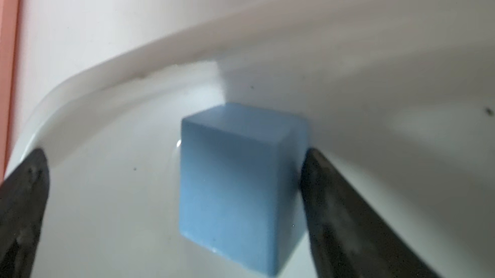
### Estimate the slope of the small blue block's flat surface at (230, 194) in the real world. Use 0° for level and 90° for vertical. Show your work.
Normal (right, down, forward): (-0.39, 0.22, -0.90)
Up: (-0.42, 0.25, -0.87)
Result: 3°

